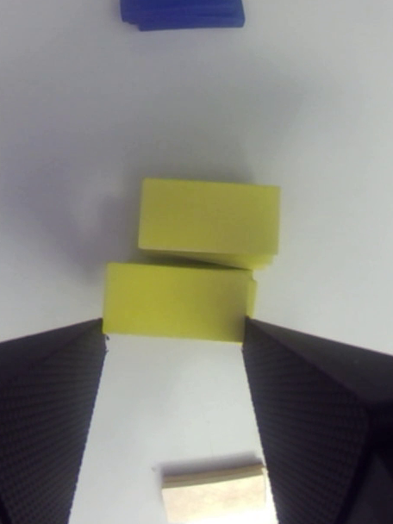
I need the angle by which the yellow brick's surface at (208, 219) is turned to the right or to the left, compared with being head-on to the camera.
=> to the right by 6°
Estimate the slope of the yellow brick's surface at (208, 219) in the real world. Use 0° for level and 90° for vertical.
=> 4°
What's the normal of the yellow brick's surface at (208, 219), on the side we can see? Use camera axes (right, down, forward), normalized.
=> x=0.07, y=0.08, z=-0.99
